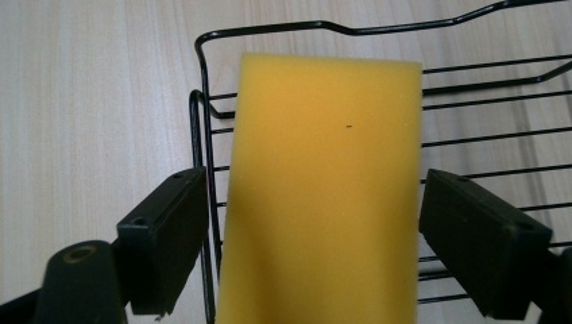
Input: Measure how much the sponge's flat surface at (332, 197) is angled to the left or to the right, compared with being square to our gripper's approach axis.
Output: 2 degrees to the left
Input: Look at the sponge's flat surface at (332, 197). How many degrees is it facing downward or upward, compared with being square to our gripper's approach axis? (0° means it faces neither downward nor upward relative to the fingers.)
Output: 25 degrees upward
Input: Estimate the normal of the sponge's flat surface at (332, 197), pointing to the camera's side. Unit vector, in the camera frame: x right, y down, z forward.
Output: [-0.03, -0.12, -0.99]
